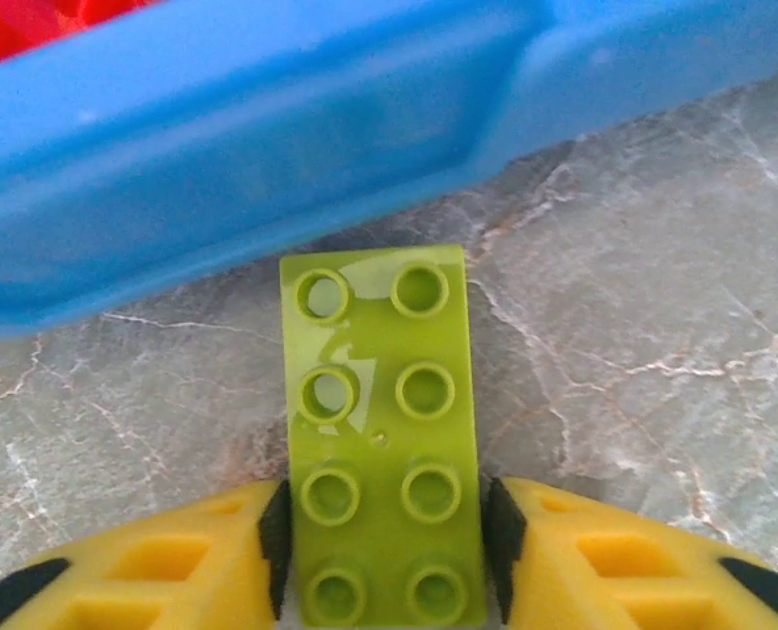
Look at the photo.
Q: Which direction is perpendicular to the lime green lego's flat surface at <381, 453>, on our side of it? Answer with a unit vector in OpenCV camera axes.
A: [-0.08, -0.01, -1.00]
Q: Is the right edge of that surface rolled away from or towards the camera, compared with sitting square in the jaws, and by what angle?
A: Towards the camera by 5 degrees
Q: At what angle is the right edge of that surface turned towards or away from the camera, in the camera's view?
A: Towards the camera by 6 degrees
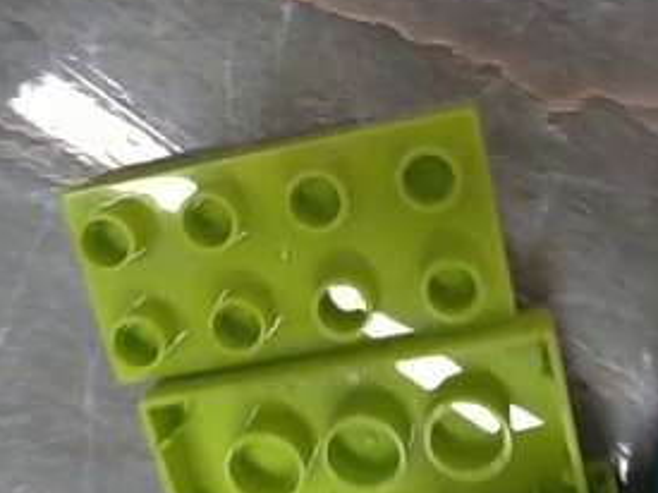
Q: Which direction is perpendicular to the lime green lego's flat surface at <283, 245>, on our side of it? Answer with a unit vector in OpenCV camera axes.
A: [-0.16, 0.30, -0.94]
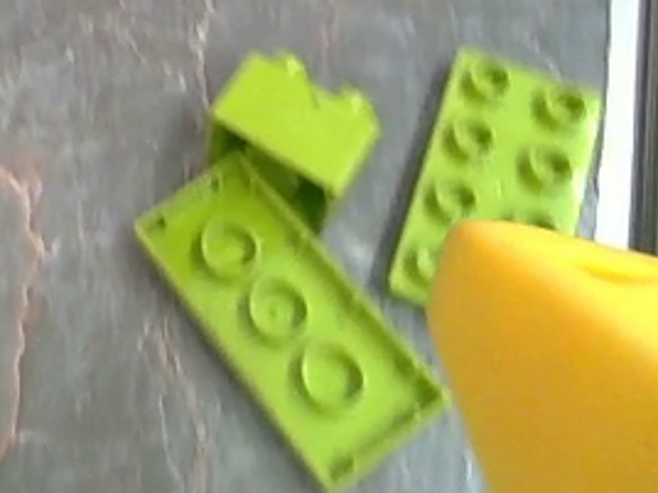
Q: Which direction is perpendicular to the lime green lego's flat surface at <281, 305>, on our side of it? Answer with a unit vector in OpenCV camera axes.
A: [0.13, -0.25, -0.96]
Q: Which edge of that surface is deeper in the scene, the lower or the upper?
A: The upper edge
